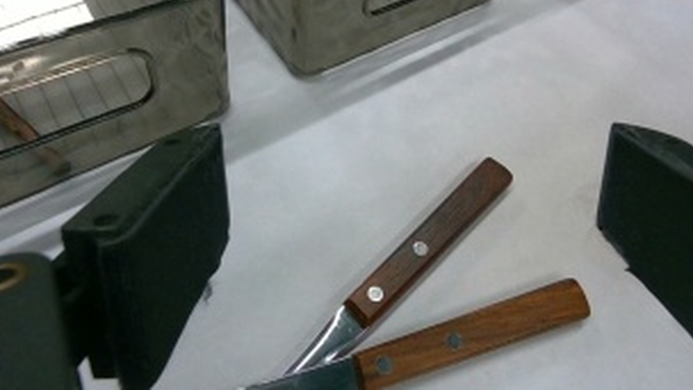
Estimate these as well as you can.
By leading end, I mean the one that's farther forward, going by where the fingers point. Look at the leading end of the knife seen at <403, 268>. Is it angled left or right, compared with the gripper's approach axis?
right

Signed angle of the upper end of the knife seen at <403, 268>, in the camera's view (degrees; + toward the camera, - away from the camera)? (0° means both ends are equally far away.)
-21

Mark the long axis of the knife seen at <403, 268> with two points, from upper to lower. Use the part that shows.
<503, 166> and <292, 380>

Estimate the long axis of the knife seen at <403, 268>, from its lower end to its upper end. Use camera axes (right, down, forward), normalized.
[0.72, -0.60, 0.35]

